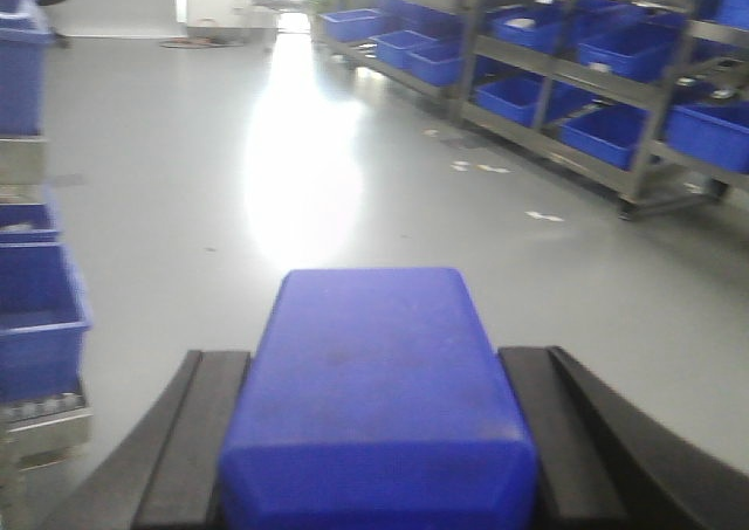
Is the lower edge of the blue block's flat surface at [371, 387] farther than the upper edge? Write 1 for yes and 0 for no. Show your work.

Normal (right, down, forward): [-0.01, -0.88, -0.47]
Result: 0

